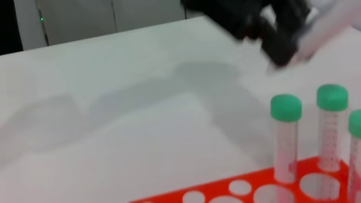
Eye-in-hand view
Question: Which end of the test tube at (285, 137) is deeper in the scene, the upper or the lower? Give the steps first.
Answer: Ends: upper (286, 94); lower (284, 183)
Axis, lower to upper (right, down, forward): [-0.08, -0.81, -0.58]
Result: the lower end

